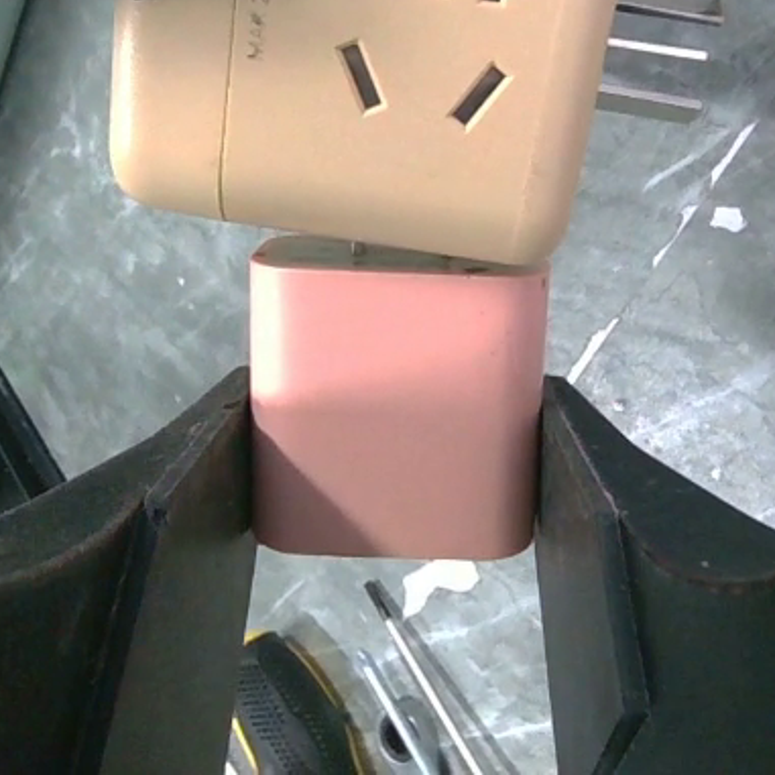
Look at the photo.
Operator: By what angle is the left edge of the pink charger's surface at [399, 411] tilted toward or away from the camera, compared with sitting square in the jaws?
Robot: away from the camera by 1 deg
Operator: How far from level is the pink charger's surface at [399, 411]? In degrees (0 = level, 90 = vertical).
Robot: 37 deg
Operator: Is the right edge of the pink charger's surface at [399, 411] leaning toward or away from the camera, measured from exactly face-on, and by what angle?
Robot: toward the camera by 4 deg
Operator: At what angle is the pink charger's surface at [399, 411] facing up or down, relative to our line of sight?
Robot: down by 17 deg
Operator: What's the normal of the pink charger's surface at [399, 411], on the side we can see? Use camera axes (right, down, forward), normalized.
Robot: x=-0.07, y=0.26, z=-0.96
